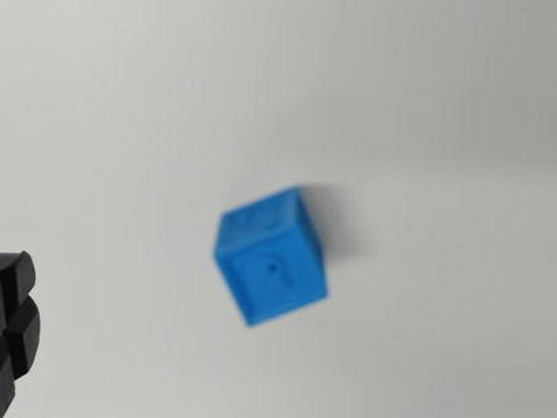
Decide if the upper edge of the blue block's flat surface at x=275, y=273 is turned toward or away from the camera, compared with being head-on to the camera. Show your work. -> Normal (right, down, forward): [-0.09, 0.45, -0.89]
Result: Toward.
